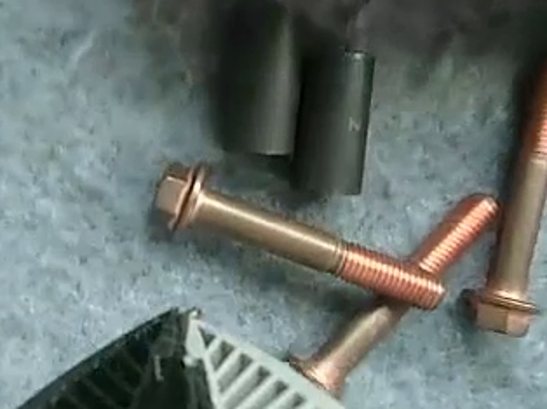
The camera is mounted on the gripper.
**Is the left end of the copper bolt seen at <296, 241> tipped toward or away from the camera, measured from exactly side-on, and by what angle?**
toward the camera by 17 degrees

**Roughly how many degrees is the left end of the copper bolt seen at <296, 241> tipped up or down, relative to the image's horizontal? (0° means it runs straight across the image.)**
up by 21 degrees

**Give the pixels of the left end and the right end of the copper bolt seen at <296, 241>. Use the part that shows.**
<156, 188> and <443, 297>

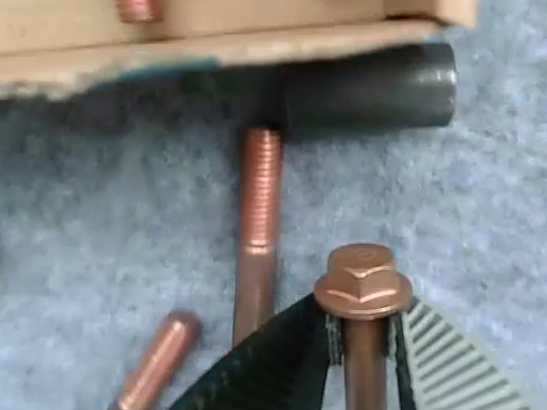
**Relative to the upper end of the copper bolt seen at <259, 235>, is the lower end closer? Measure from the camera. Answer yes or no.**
no

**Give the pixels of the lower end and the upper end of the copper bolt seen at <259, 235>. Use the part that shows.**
<251, 345> and <265, 128>

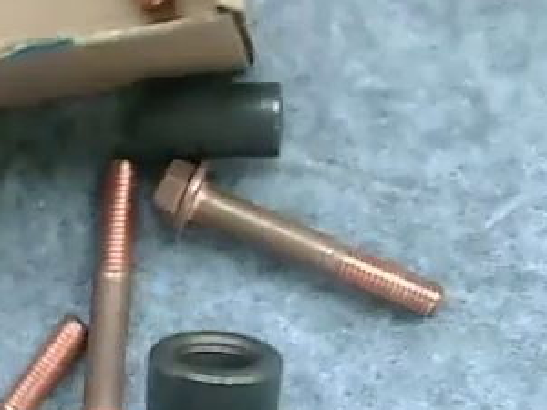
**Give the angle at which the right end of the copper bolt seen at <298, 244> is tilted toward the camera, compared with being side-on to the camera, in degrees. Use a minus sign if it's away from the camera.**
-3

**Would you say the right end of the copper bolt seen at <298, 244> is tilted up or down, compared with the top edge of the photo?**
down

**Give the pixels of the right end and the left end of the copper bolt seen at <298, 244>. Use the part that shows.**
<441, 306> and <157, 182>

